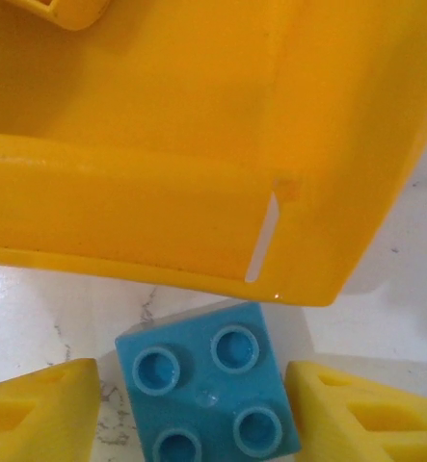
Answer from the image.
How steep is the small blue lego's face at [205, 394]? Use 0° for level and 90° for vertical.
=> 1°
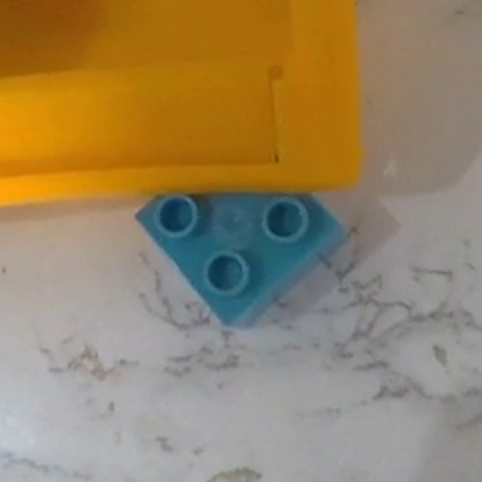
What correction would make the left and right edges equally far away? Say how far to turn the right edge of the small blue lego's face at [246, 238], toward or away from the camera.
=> turn it away from the camera by 8°
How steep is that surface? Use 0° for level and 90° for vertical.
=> 14°
